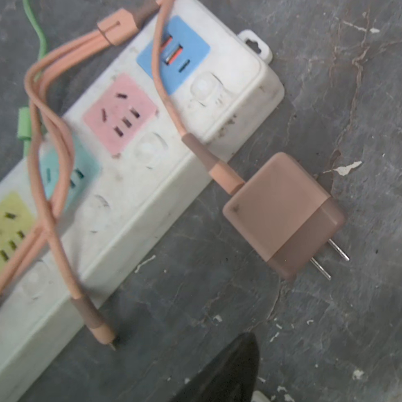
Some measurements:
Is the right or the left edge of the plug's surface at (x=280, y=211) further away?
Left.
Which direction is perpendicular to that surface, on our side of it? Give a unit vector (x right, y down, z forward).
[-0.46, -0.01, -0.89]
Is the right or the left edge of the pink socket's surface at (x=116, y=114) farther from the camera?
Left.
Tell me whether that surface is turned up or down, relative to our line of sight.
Up.
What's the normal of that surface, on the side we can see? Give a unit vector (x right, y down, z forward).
[-0.63, -0.13, -0.77]
